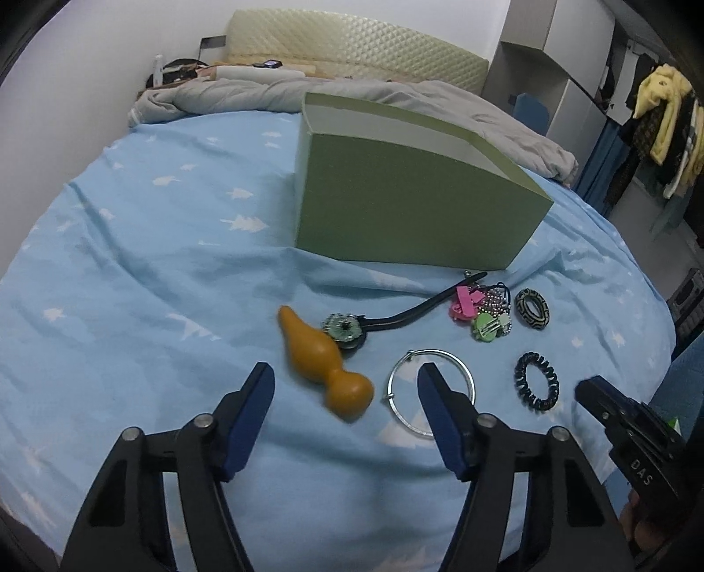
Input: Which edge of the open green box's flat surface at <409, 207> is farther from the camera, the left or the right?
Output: The right edge.
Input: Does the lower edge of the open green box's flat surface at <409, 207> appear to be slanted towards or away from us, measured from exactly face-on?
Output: Away from us.
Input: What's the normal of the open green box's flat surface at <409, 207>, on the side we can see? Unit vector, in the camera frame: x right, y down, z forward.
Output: [0.17, 0.73, -0.66]
